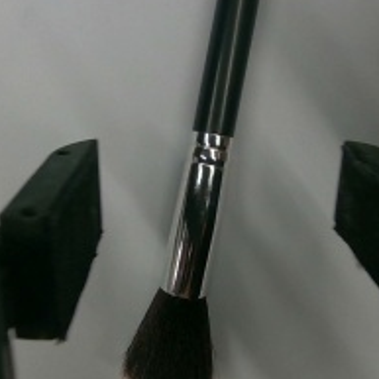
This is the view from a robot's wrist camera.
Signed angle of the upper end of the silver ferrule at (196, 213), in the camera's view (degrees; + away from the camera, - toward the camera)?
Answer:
-7
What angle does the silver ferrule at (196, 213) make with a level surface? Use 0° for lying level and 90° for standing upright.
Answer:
4 degrees
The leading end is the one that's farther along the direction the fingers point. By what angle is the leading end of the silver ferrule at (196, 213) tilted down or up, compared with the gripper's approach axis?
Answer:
up by 71 degrees
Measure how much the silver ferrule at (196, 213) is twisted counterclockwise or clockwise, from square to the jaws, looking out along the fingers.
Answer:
clockwise by 10 degrees
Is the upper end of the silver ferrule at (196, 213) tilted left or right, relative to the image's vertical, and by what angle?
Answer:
right by 10 degrees
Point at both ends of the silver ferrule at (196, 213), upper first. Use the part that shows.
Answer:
(210, 133) and (182, 297)
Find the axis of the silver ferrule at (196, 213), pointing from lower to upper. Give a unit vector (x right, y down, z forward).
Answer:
[0.17, -0.98, -0.07]
